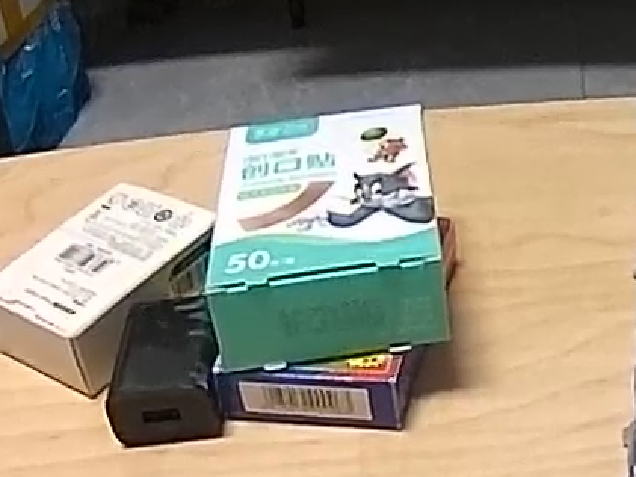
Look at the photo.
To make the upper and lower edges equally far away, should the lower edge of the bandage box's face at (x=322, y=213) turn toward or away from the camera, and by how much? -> Turn it 59° away from the camera
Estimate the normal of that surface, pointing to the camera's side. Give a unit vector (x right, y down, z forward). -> [-0.14, -0.84, -0.52]
